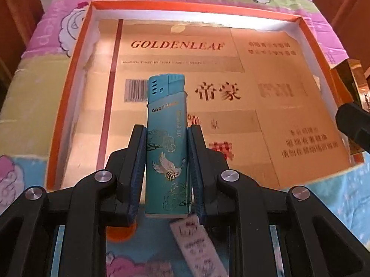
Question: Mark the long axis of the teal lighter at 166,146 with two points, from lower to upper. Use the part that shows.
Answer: 165,217 and 167,73

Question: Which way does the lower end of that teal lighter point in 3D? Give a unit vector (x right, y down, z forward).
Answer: [0.02, 0.97, -0.26]

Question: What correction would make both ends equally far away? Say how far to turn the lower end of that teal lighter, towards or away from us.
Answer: turn it 15 degrees away from us

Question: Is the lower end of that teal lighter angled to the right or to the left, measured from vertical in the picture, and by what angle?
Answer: 1 degree to the left

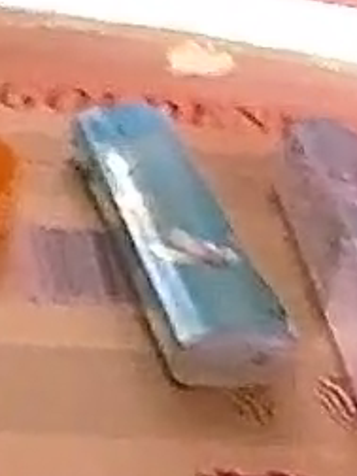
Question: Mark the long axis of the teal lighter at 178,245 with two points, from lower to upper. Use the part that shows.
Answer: 247,394 and 105,99

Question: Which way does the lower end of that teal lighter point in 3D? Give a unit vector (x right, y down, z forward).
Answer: [0.29, 0.61, -0.74]

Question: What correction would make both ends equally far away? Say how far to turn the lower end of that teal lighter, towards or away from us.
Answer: turn it 49 degrees away from us

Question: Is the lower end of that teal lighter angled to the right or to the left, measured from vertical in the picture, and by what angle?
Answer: 26 degrees to the right

